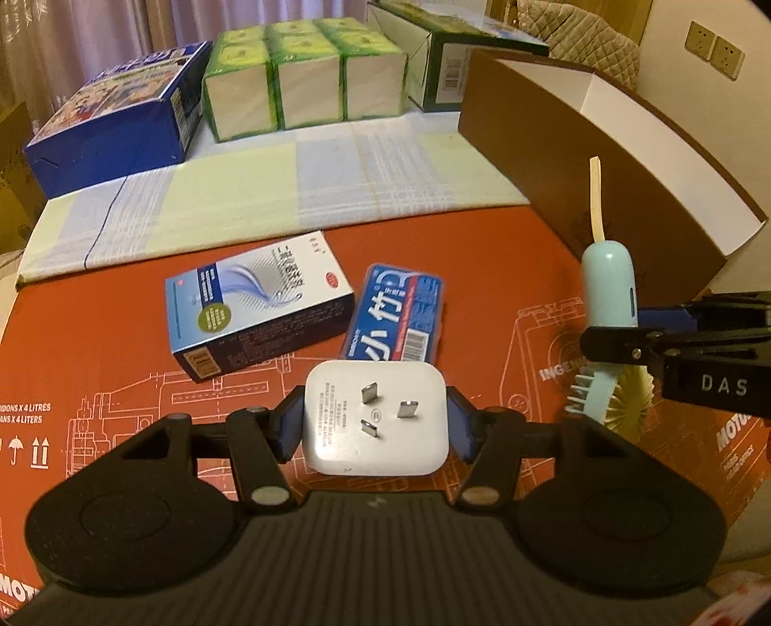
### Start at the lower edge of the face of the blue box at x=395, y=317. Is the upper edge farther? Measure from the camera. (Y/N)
Y

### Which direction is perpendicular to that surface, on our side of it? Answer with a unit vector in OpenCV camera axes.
x=0.08, y=-0.56, z=-0.82

